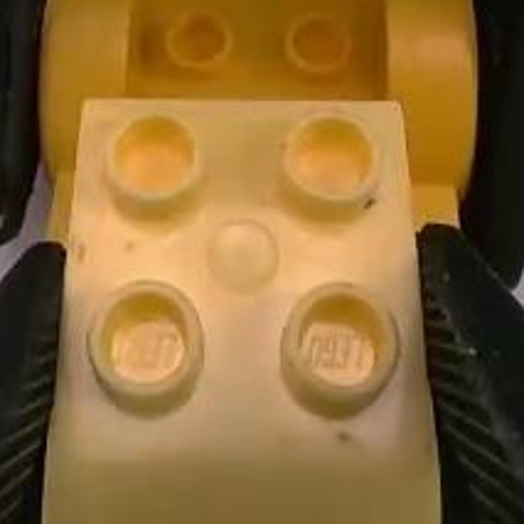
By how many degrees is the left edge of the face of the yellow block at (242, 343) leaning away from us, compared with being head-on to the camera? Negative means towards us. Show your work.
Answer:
Normal (right, down, forward): [0.04, -0.26, -0.96]
Result: -1
